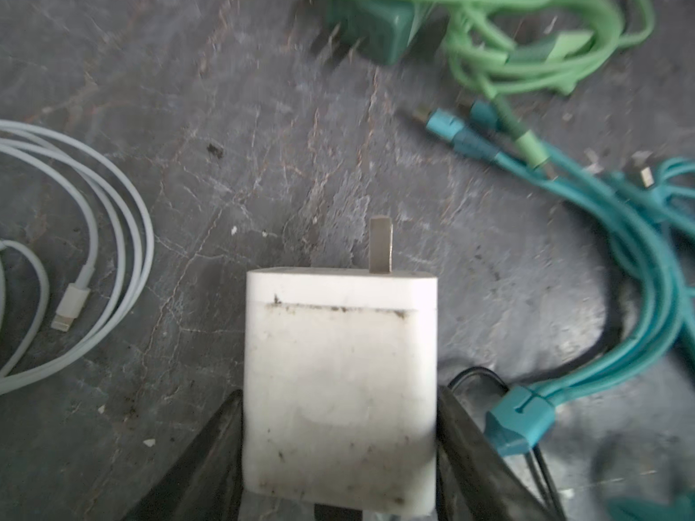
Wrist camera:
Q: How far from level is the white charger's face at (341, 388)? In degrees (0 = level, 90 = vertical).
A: 10°
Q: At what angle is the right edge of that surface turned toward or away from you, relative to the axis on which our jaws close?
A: 8° toward
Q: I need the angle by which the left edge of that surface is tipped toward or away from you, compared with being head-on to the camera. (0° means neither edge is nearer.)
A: 8° away
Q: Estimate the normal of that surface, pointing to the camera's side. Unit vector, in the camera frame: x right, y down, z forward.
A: (-0.10, 0.01, -0.99)
